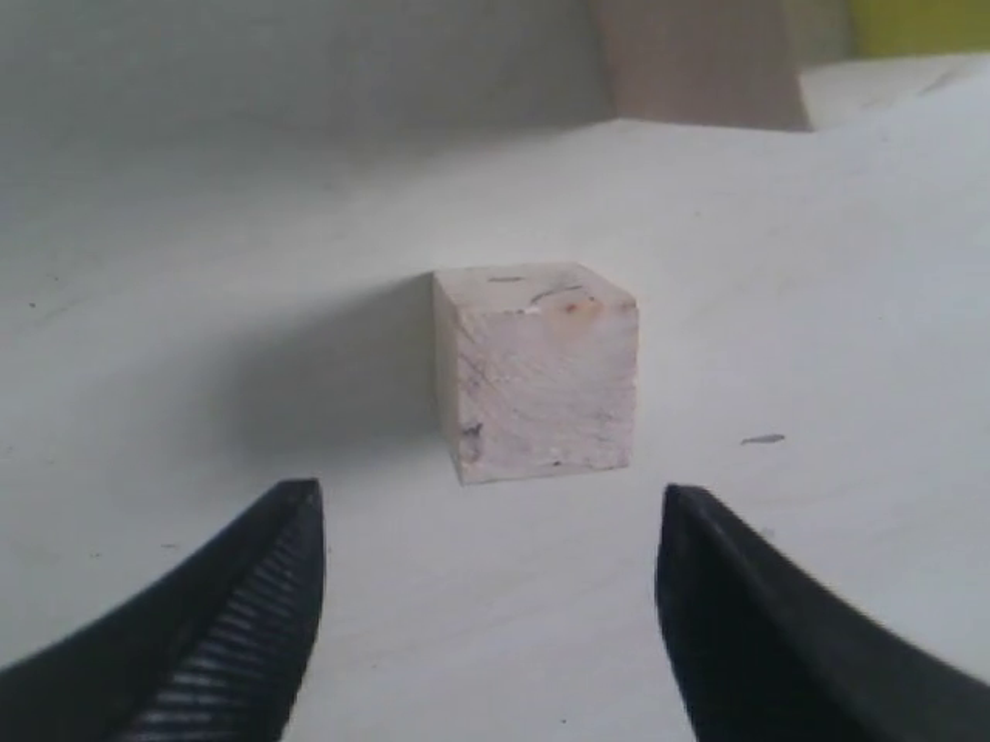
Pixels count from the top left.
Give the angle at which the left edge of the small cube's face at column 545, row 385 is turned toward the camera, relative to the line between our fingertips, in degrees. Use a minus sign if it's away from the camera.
11
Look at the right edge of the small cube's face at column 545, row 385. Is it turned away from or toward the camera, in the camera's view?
Away
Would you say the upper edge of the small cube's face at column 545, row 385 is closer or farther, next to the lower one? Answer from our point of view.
Closer
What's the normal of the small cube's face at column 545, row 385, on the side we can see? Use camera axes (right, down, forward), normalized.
(0.19, 0.32, -0.93)
